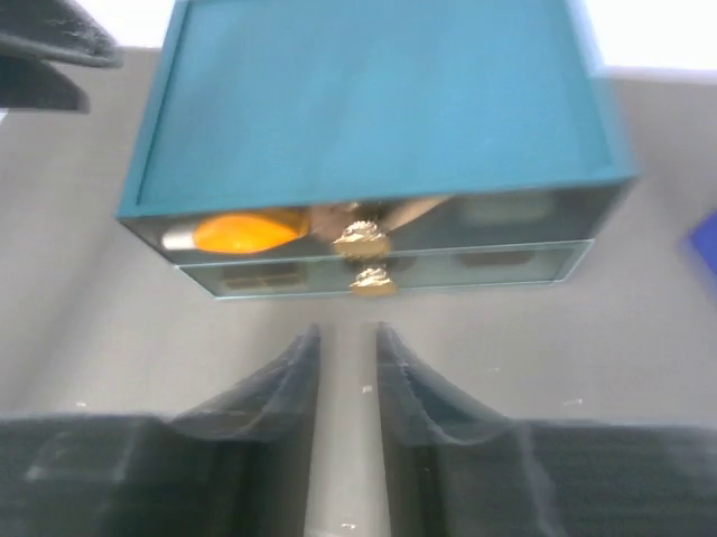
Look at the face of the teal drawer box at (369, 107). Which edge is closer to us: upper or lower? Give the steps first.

Normal (right, down, forward): [-0.13, -0.42, -0.90]
Result: The lower edge

